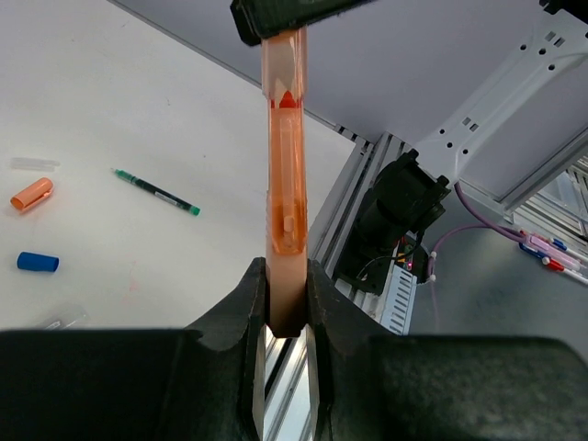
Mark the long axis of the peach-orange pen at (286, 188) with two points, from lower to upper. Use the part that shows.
(289, 336) and (283, 28)
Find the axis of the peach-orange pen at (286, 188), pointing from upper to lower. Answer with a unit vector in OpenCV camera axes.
[0.01, 0.98, 0.19]
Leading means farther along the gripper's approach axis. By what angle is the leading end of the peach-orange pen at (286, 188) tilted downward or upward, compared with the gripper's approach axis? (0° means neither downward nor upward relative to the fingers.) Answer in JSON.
{"direction": "up", "degrees": 52}
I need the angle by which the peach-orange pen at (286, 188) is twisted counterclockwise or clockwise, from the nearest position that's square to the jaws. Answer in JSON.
{"direction": "CCW", "degrees": 2}
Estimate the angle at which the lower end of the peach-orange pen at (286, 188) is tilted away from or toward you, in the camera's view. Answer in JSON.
{"direction": "away", "degrees": 7}
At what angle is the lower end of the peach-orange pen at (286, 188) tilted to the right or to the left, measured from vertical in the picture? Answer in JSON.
{"direction": "right", "degrees": 1}
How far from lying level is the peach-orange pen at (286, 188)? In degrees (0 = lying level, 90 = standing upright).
47 degrees
